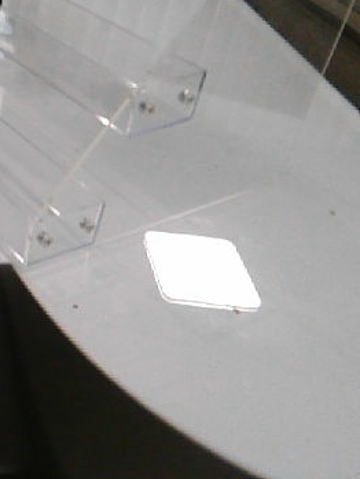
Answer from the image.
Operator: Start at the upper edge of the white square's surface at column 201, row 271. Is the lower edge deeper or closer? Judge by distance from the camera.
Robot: Closer.
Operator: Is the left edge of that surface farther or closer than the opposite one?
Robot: Closer.
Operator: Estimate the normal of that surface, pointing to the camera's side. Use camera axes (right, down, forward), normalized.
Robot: (0.28, -0.78, -0.56)
